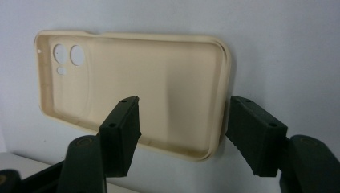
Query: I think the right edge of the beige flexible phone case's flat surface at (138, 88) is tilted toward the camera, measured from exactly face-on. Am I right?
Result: yep
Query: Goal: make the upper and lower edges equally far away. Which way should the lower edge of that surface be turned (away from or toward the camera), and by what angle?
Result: turn it toward the camera by 9 deg
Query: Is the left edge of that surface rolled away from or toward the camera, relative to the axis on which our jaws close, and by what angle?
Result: away from the camera by 22 deg
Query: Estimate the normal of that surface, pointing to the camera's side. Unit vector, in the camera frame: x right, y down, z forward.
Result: (-0.38, 0.18, -0.91)
